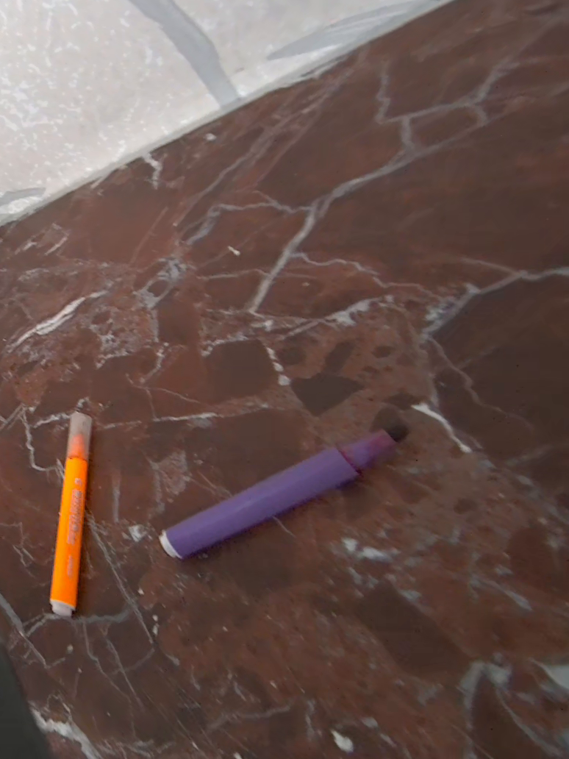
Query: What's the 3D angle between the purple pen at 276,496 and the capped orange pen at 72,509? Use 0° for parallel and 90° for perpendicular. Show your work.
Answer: Ends: right 409,430; left 165,551
Axis, left to right (right, down, forward): x=0.81, y=-0.59, z=-0.05
Other ends: upper 82,412; lower 61,615
Other axis, lower to upper: x=-0.08, y=-0.83, z=0.55
Result: 67 deg.
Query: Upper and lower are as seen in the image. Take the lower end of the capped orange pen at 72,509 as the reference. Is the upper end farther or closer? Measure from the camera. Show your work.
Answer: Ends: upper 82,412; lower 61,615
Axis, lower to upper (right, down, forward): x=-0.08, y=-0.83, z=0.55
Result: Farther.
